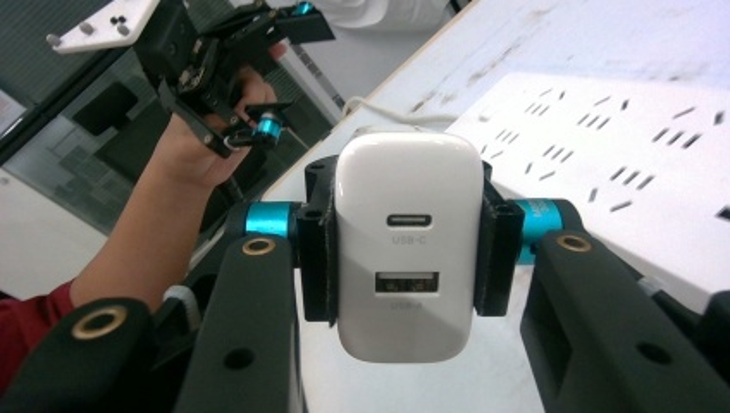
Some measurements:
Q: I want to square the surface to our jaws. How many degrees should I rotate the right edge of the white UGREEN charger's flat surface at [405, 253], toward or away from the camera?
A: Turn it away from the camera by 3°.
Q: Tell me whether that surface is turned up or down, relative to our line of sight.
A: Down.
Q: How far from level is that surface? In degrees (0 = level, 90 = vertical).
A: 67°.
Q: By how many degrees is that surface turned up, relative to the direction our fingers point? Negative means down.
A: 7
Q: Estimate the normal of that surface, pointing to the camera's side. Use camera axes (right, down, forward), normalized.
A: x=-0.05, y=0.19, z=-0.98
